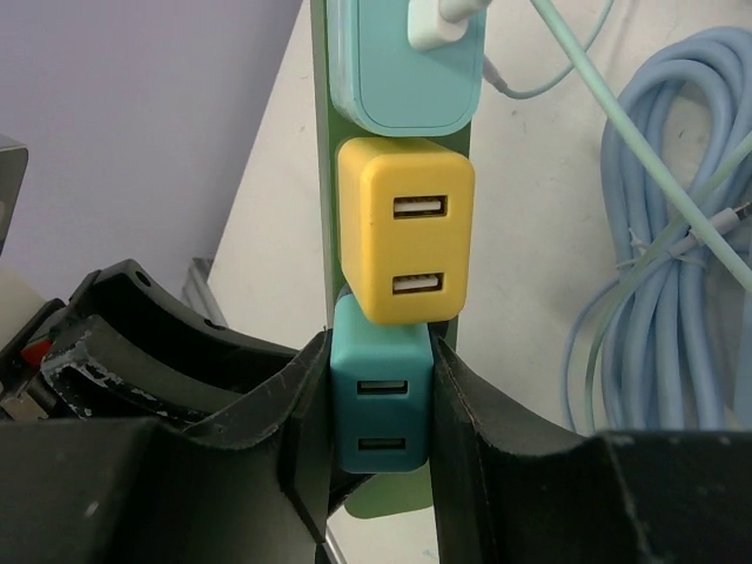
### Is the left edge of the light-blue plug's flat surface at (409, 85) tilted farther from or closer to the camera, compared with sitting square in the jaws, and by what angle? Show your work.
Normal (right, down, forward): [0.07, 0.31, -0.95]
Line between the fingertips: [1.00, 0.00, -0.02]
Result: 5 deg closer to the camera

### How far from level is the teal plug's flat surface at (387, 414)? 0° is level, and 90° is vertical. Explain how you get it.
Normal (right, down, forward): [-0.01, 0.25, -0.97]
Up: [-0.75, -0.05, -0.66]
Result: 50 deg

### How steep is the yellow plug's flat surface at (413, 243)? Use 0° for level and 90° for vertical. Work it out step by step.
Normal (right, down, forward): [0.05, 0.31, -0.95]
Up: [-0.75, -0.05, -0.66]
Result: 55 deg

